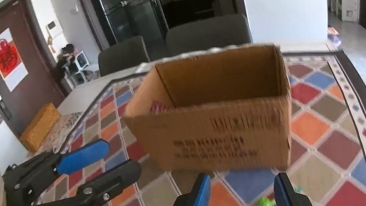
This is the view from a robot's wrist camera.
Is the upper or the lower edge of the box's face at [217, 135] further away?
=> Lower
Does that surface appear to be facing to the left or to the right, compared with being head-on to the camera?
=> Left
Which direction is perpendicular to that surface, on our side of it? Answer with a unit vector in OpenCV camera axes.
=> [-0.27, 0.65, -0.71]
